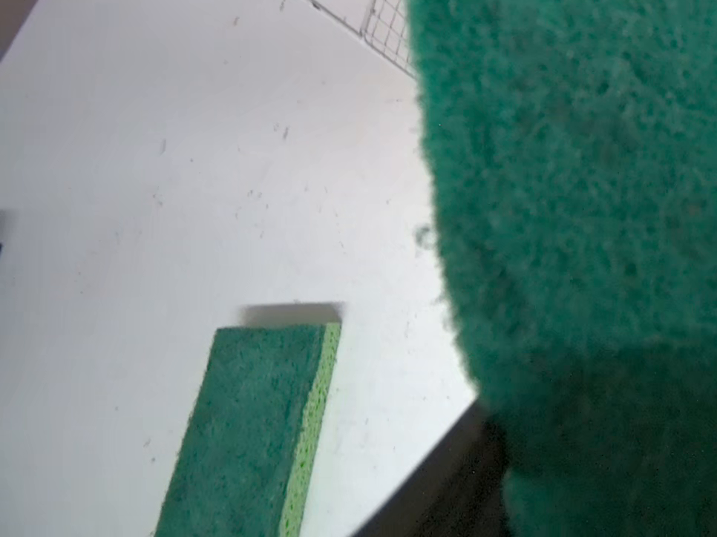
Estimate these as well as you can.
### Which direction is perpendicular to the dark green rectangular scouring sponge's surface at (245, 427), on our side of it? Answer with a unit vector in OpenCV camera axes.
x=-0.56, y=-0.12, z=-0.82

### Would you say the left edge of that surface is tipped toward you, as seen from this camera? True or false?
false

